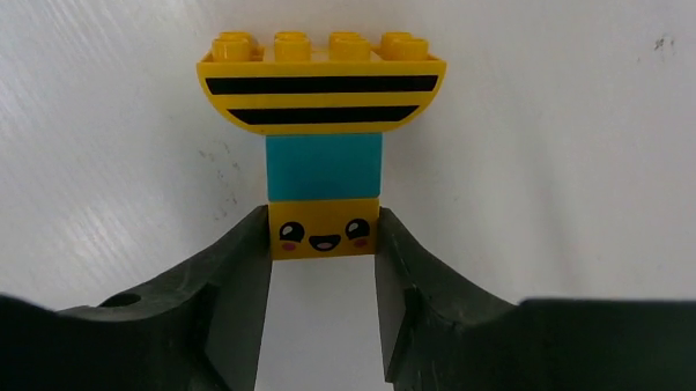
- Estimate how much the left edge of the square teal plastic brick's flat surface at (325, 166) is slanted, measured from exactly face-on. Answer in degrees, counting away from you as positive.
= -6
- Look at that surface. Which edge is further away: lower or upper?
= Lower.
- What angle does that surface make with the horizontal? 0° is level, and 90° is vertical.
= 5°.
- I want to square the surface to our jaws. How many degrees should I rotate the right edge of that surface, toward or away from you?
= Turn it 8° toward me.
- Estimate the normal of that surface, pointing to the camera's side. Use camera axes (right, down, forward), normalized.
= (0.14, 0.47, -0.87)
